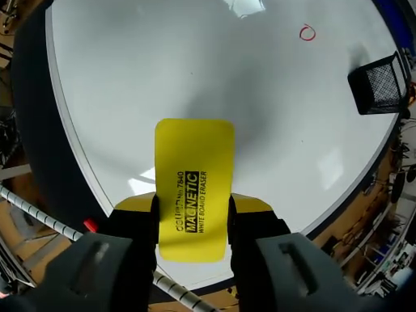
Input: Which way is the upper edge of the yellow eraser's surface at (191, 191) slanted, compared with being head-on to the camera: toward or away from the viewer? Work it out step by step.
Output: Normal (right, down, forward): [0.04, 0.14, -0.99]
Result: Toward the viewer
